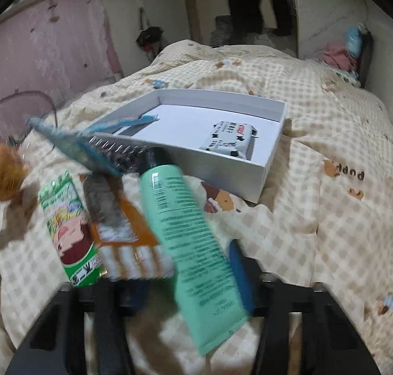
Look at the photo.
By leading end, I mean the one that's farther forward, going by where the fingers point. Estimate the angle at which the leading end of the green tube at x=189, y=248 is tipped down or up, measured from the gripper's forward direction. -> 44 degrees up.
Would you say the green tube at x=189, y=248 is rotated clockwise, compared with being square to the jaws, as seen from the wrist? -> No.
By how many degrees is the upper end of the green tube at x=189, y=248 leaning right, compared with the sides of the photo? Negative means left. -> -23
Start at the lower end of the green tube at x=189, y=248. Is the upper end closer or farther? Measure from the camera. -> Farther.
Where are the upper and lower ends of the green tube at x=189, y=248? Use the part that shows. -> x=151, y=148 and x=232, y=344
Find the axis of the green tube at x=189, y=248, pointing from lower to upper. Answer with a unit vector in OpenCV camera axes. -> x=-0.38, y=-0.77, z=0.51
